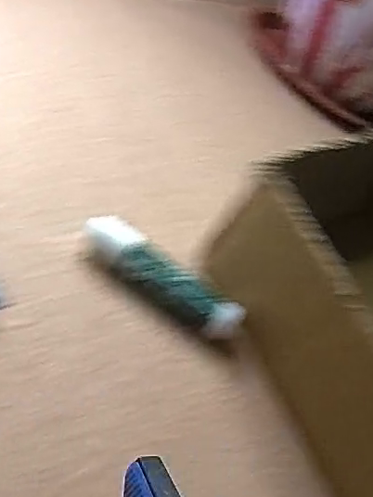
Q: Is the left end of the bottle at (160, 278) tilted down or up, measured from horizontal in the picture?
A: Up
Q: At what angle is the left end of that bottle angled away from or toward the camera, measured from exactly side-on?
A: Toward by 2°
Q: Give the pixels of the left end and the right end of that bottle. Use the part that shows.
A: (86, 222) and (233, 336)
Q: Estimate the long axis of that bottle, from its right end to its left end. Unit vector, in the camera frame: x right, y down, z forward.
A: x=-0.80, y=-0.60, z=-0.04
